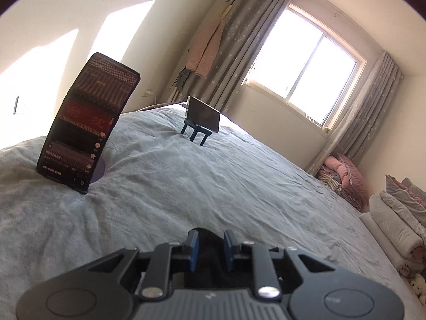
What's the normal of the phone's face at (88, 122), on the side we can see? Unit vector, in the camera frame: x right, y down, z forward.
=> [0.54, 0.12, -0.83]
